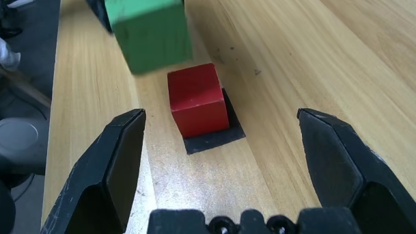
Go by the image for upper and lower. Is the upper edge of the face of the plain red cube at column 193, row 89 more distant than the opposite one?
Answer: Yes
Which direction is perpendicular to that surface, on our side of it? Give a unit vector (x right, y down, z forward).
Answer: x=-0.11, y=-0.52, z=-0.85
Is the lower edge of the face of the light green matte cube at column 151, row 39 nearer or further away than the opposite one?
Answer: Further away
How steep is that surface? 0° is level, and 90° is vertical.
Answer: 85°
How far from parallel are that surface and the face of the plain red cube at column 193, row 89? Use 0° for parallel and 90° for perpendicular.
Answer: 82°
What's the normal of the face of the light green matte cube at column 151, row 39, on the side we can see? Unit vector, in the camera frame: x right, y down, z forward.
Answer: x=0.28, y=0.71, z=-0.64
